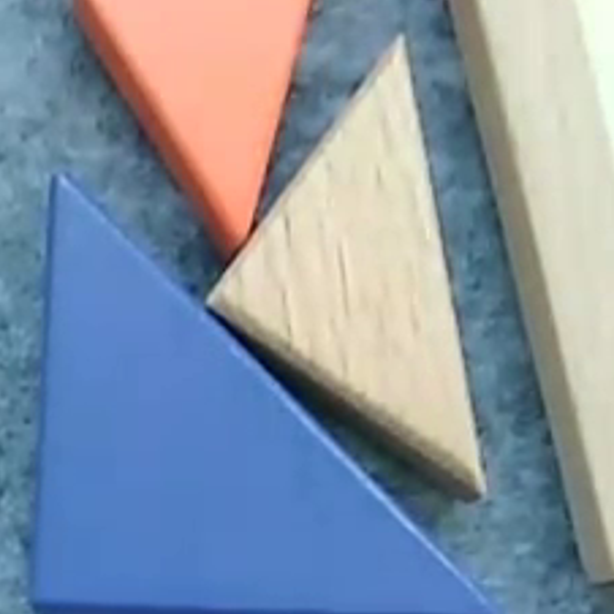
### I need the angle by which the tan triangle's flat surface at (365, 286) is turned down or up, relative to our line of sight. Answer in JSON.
{"direction": "up", "degrees": 18}

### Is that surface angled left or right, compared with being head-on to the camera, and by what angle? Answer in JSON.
{"direction": "right", "degrees": 11}

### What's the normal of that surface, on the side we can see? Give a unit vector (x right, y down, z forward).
(0.14, -0.29, -0.95)

